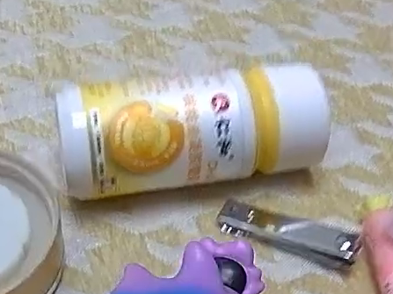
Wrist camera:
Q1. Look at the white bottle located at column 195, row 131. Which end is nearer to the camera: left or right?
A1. Left.

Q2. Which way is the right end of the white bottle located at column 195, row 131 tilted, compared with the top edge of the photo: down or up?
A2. Up.

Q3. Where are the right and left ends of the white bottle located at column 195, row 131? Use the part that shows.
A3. column 329, row 110 and column 60, row 154

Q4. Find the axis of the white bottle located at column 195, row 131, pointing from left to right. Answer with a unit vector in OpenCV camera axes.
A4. (0.96, -0.16, 0.22)

